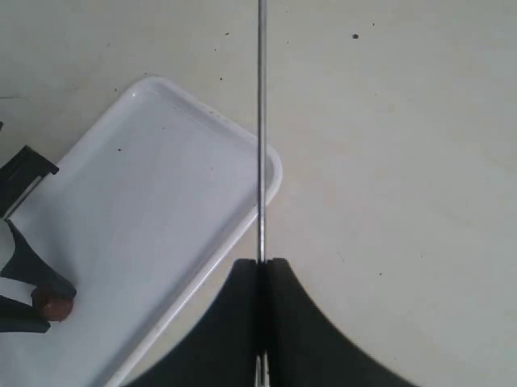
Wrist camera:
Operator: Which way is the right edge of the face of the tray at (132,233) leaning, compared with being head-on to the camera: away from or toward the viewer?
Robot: toward
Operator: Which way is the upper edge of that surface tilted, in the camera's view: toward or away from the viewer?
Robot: away
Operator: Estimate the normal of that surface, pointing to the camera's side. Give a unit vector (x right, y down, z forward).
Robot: (-0.33, -0.39, -0.86)
